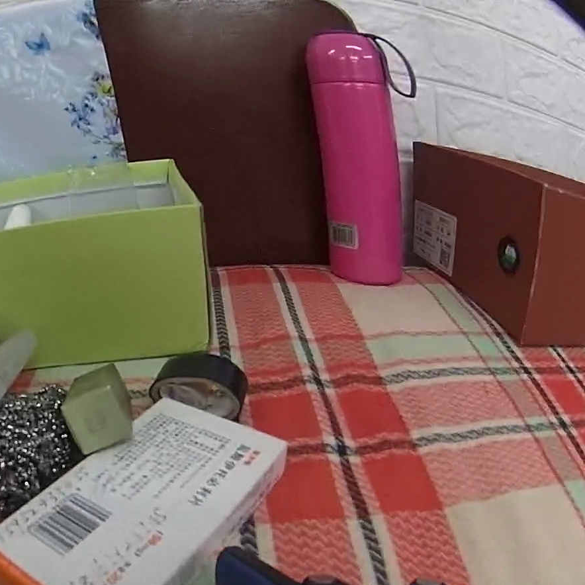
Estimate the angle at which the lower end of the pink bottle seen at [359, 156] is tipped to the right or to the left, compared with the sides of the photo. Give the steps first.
Ends: lower [366, 284]; upper [336, 32]
Result: To the right by 7 degrees
